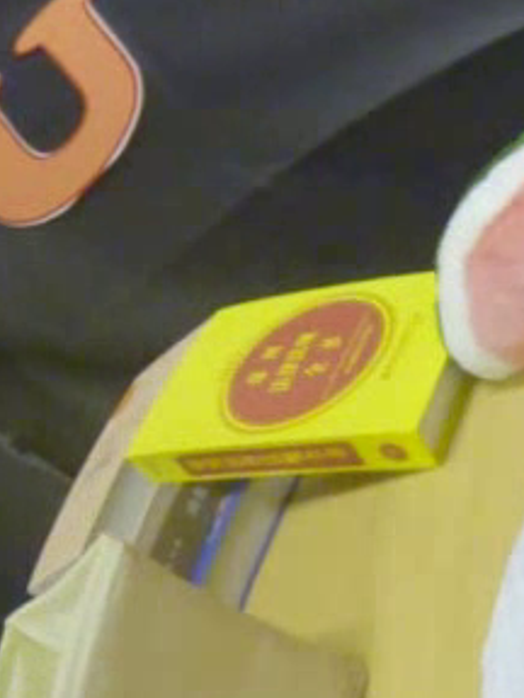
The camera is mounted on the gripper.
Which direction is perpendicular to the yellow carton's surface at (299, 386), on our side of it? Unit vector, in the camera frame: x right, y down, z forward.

(-0.50, -0.70, -0.52)

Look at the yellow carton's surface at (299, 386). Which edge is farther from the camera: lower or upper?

upper

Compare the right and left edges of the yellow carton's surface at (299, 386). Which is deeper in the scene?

left

